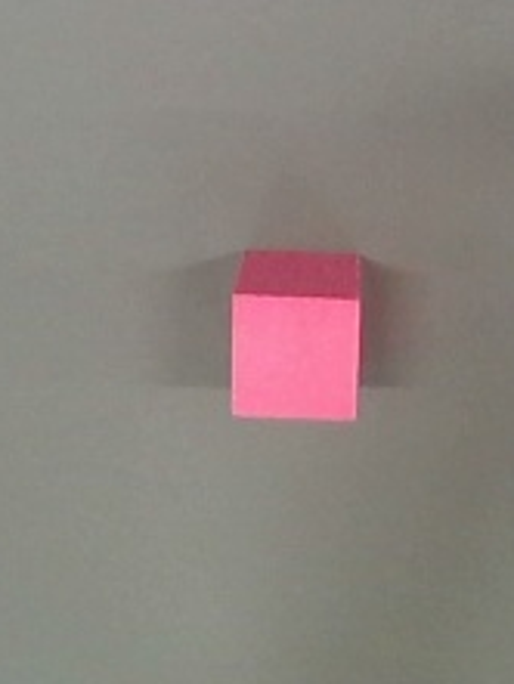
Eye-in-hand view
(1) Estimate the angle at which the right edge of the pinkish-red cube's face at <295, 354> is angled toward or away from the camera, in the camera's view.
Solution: 3 deg toward the camera
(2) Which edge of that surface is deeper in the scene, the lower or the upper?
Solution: the lower edge
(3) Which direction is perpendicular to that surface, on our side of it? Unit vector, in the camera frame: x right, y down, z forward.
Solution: x=-0.07, y=0.41, z=-0.91
